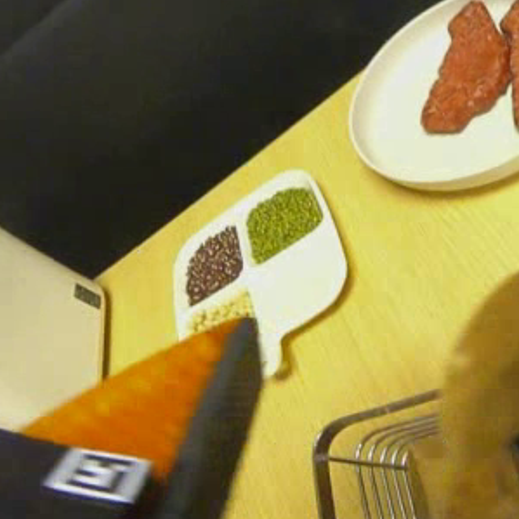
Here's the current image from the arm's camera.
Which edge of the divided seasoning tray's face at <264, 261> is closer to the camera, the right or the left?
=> Right
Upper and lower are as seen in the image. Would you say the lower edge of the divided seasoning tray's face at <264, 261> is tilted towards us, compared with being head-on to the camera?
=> Yes
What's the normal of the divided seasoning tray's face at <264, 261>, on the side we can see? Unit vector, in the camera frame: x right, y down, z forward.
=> (-0.65, -0.44, -0.61)
